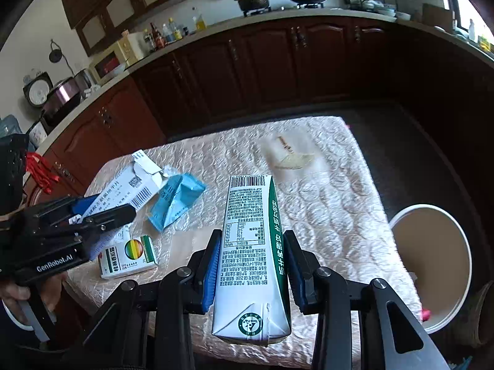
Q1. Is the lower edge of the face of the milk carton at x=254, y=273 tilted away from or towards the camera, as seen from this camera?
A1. towards

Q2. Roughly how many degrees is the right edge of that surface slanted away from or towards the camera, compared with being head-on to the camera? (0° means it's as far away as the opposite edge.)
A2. 1° towards

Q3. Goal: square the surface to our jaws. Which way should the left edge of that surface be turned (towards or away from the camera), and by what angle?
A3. turn it 2° towards the camera

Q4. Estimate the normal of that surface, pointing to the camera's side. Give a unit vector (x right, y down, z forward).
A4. (-0.04, -0.79, -0.61)

